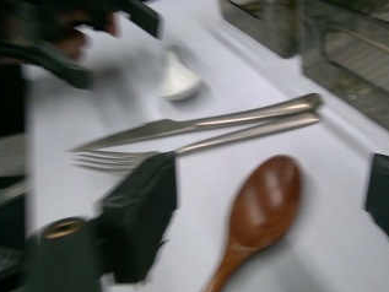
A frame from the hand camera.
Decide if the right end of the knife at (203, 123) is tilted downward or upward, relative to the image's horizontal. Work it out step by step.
Ends: right (321, 103); left (70, 146)
Result: Up.
